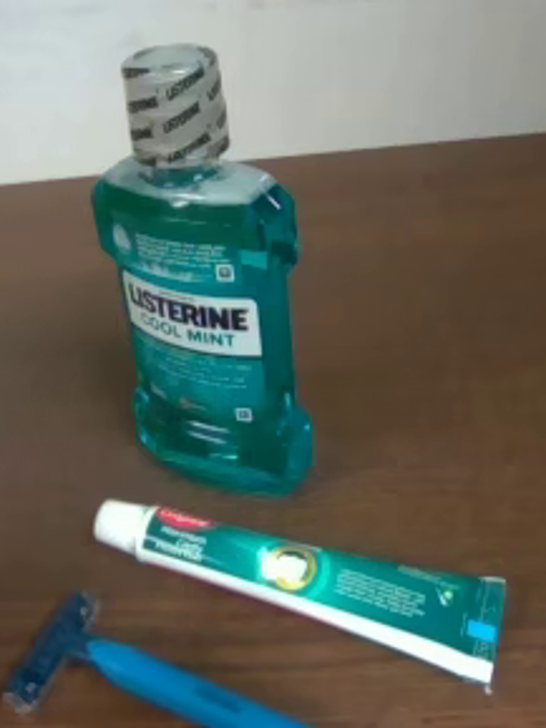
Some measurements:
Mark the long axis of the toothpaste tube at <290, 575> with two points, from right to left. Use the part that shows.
<500, 637> and <96, 516>

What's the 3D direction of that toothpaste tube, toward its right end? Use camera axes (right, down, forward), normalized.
[0.94, 0.19, -0.29]

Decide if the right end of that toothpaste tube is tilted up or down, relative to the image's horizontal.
Down

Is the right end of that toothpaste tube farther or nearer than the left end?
Nearer

